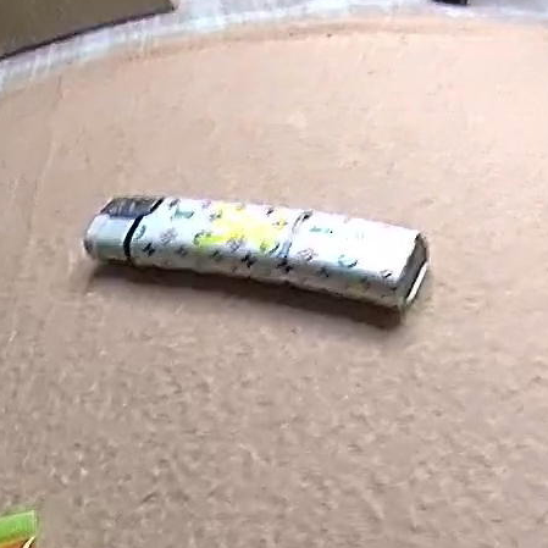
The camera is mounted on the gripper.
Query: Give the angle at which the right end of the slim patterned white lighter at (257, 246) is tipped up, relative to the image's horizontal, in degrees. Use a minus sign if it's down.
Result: -10
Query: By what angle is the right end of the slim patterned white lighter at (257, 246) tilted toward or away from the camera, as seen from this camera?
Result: 29 deg toward.
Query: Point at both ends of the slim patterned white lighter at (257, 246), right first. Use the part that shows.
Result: (426, 285) and (84, 227)
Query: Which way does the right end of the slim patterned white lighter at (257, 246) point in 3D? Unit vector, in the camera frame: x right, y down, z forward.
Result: (0.88, 0.13, -0.45)
